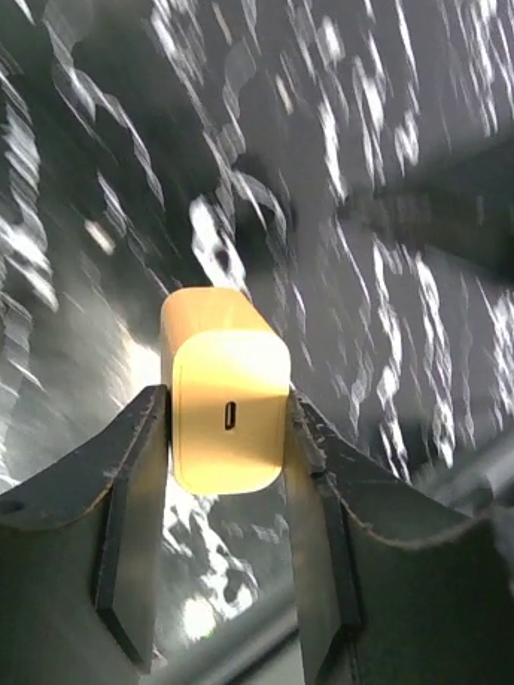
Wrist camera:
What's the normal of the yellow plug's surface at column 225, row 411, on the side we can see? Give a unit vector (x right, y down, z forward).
(0.21, 0.26, -0.94)
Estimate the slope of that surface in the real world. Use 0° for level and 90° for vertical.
32°
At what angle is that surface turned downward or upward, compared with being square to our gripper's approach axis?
up by 36°
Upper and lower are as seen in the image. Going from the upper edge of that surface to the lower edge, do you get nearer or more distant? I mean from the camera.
more distant
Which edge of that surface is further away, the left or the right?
right
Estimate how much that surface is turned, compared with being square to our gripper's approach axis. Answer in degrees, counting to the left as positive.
-12
